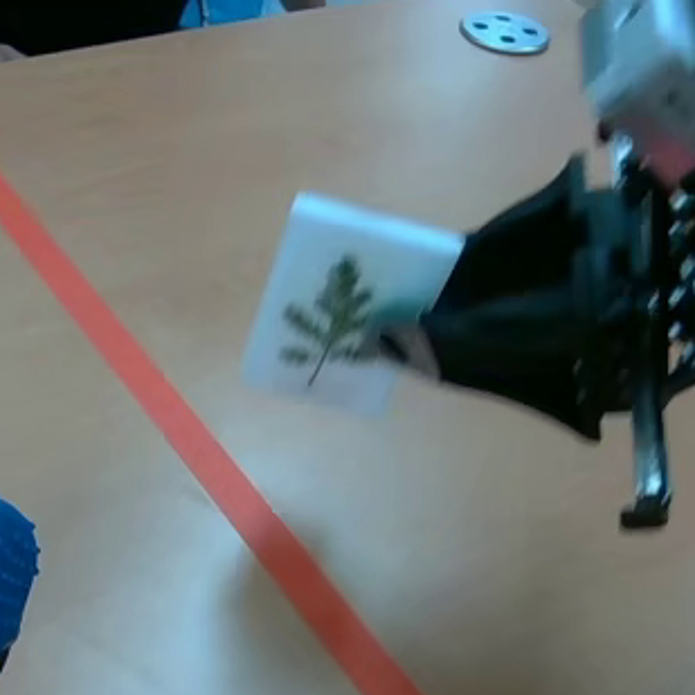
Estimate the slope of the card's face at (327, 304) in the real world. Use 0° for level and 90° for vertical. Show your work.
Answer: Normal (right, down, forward): x=-0.06, y=0.61, z=-0.79
Up: x=0.15, y=-0.74, z=-0.65
Result: 87 deg
